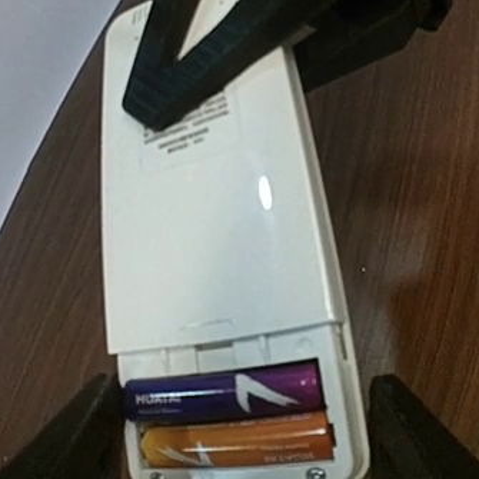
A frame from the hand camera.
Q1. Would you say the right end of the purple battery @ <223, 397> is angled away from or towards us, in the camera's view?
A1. towards

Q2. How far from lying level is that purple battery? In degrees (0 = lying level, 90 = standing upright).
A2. 10°

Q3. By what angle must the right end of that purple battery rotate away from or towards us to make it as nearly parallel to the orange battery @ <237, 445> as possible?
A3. turn it towards us by 2°

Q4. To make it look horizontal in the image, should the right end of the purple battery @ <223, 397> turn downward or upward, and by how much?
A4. turn it down by 6°

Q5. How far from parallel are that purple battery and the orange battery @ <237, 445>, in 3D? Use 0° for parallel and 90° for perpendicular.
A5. 2°

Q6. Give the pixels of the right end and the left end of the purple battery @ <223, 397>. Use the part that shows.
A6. <321, 384> and <124, 404>

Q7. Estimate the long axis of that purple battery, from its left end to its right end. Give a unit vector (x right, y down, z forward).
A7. [0.92, -0.22, -0.33]

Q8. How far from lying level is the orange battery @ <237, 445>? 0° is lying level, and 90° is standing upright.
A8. 8°

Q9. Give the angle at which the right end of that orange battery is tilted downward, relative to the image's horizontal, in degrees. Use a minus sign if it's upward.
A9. -3

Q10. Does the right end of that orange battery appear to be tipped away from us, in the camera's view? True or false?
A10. false

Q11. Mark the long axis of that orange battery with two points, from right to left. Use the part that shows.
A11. <332, 436> and <142, 447>

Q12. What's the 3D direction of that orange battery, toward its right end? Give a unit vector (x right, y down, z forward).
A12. [0.90, -0.22, -0.37]

